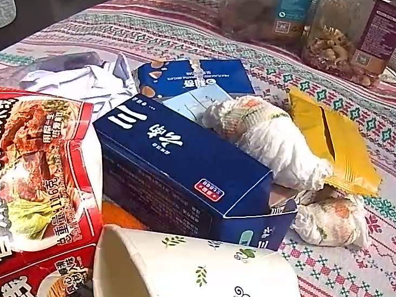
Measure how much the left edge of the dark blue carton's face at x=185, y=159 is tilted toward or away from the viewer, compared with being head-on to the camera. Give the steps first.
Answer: Normal (right, down, forward): x=-0.01, y=-0.70, z=-0.71
Result: 3 degrees away
